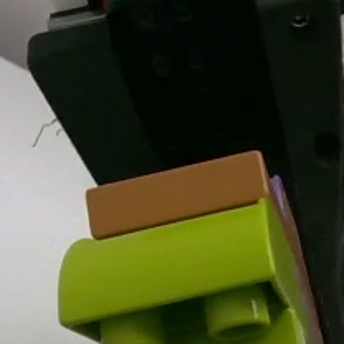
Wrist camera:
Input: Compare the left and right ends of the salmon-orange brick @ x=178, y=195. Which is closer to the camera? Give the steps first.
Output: Ends: right x=266, y=172; left x=86, y=218
Axis, left to right (right, down, forward): x=0.94, y=-0.27, z=-0.20
Result: Right
